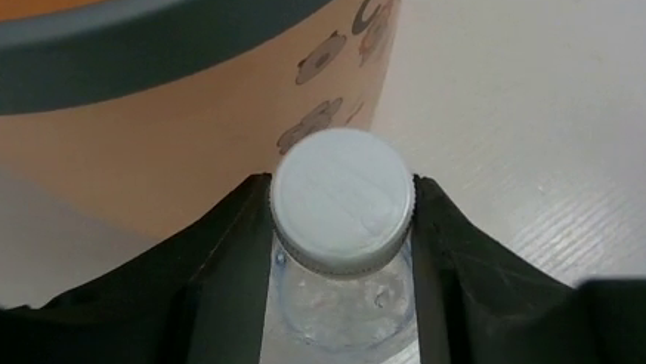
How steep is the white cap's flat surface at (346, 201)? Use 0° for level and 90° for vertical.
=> 3°
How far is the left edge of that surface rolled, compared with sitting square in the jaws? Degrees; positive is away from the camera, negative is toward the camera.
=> 1
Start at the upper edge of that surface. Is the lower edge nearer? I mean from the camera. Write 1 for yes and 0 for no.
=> 1
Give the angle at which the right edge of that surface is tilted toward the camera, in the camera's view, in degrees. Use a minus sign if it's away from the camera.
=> 2
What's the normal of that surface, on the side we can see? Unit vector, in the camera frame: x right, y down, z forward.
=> [-0.08, -0.36, -0.93]
